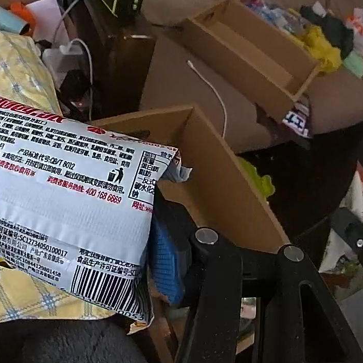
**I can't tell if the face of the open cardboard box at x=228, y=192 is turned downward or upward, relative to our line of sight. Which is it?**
Down

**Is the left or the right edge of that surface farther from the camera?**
Left

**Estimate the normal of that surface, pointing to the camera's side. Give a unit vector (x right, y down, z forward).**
[-0.79, 0.23, -0.56]

